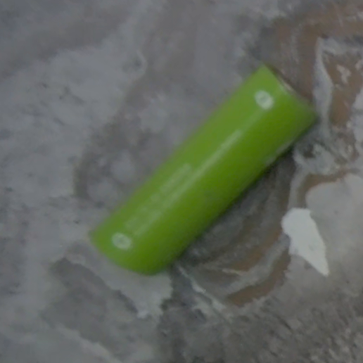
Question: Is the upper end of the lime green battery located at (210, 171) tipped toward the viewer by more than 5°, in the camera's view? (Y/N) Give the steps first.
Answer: Ends: upper (293, 85); lower (119, 266)
Axis, lower to upper (right, down, forward): x=0.58, y=-0.72, z=-0.38
Result: Y

